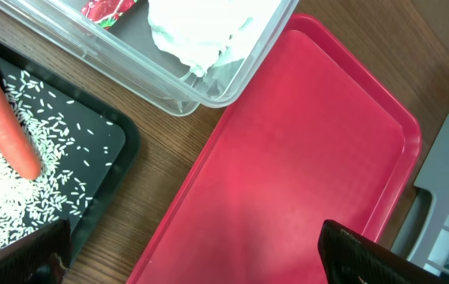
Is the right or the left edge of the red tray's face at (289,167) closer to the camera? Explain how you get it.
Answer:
Normal (right, down, forward): x=0.41, y=0.07, z=-0.91
Result: Left.
